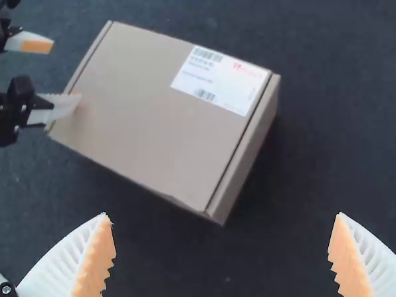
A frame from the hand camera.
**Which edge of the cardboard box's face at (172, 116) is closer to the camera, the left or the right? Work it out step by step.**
Normal (right, down, forward): (-0.18, -0.28, -0.94)
Result: Right

